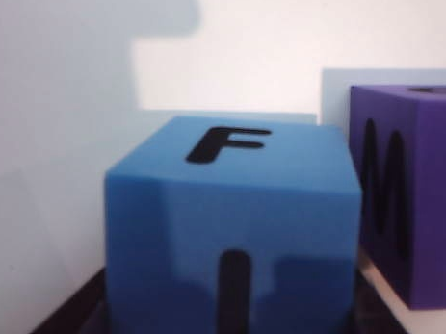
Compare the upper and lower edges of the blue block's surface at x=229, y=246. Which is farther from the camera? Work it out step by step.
Normal (right, down, forward): (-0.12, 0.30, -0.94)
Result: The lower edge.
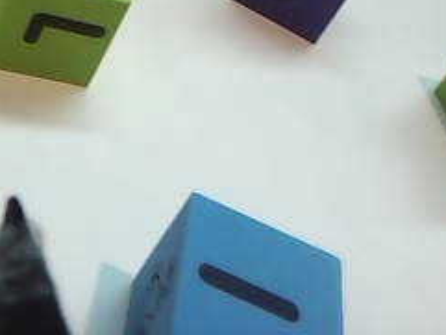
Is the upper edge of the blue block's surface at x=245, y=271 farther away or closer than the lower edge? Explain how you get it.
Normal (right, down, forward): (0.42, -0.61, -0.67)
Result: Farther away.
